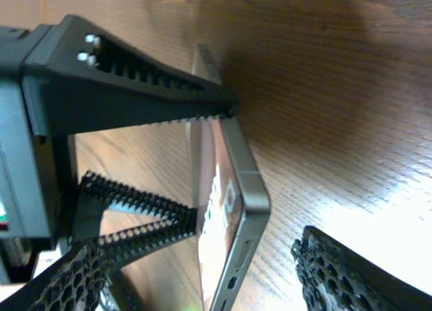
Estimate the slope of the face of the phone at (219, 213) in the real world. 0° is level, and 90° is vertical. 32 deg
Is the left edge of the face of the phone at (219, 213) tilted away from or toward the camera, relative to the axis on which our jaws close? away
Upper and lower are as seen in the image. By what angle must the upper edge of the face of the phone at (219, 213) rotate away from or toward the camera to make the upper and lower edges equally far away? turn it toward the camera by 1 deg
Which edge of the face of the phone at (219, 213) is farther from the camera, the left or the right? left
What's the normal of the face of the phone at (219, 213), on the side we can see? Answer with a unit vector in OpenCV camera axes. [-0.98, -0.04, -0.21]
